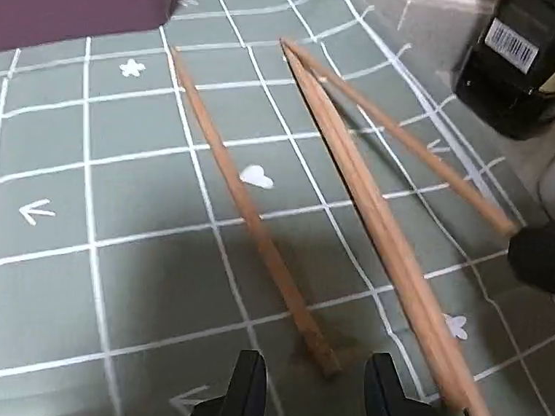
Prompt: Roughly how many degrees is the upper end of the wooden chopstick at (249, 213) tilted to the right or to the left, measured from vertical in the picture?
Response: Left by 26°

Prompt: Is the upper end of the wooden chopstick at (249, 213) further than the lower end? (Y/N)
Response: Y

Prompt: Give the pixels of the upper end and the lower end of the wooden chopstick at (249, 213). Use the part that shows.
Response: (171, 48) and (332, 376)

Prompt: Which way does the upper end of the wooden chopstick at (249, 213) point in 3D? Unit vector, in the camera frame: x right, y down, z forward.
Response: x=-0.40, y=-0.73, z=0.56

